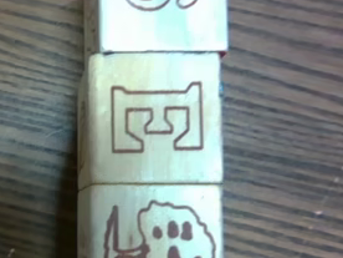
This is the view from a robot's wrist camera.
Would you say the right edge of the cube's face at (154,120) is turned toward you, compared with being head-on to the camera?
No.
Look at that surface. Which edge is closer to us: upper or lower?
The lower edge.
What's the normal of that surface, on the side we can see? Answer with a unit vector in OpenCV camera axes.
(0.31, -0.23, -0.92)
